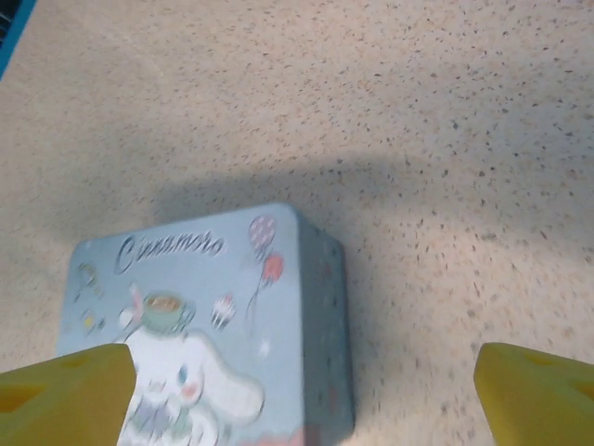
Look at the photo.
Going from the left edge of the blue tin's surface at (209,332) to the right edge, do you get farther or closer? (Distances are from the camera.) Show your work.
Normal (right, down, forward): x=-0.44, y=-0.24, z=-0.87
Result: Closer.

